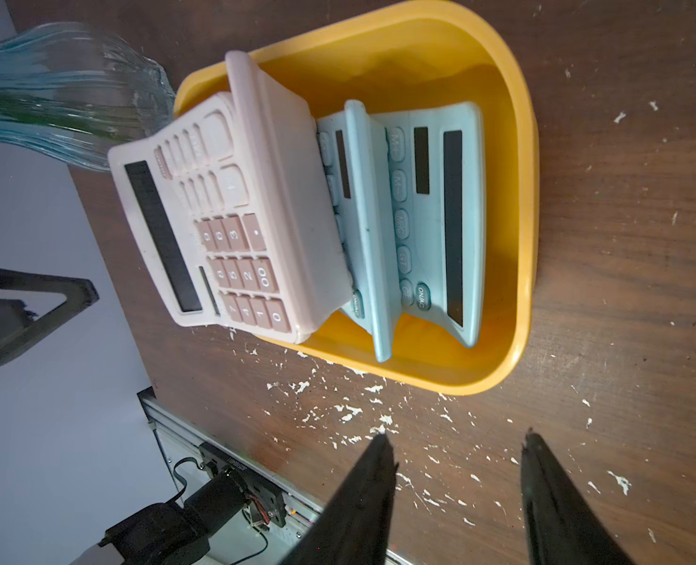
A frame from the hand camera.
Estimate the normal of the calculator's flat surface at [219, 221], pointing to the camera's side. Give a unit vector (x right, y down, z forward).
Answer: (-0.71, 0.31, -0.63)
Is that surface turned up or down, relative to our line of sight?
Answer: Down
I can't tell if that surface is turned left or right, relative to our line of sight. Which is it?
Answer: Left
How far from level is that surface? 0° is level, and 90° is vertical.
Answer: 2°
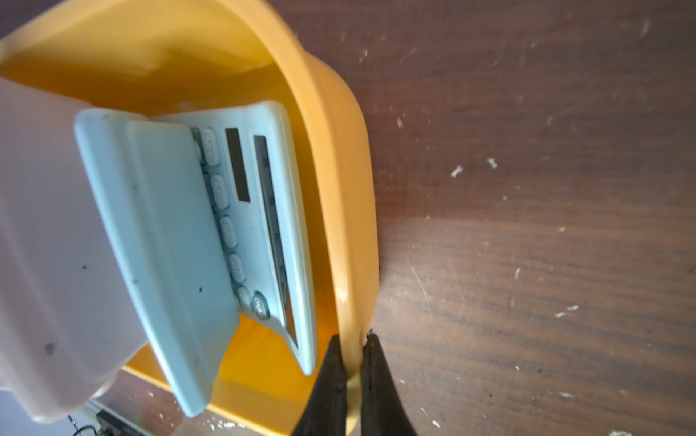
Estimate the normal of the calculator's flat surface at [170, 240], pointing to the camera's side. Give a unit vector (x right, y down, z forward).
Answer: (0.99, -0.06, -0.09)
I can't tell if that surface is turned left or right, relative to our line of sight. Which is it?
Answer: Right
